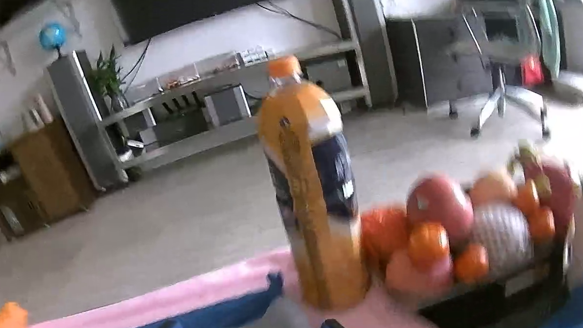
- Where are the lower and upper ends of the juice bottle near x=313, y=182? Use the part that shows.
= x=337, y=308 and x=282, y=57
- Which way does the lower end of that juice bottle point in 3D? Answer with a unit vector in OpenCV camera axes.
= [0.22, 0.92, 0.32]
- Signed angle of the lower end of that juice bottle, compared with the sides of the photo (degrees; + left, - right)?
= -12
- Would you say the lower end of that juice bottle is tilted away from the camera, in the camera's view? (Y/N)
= Y
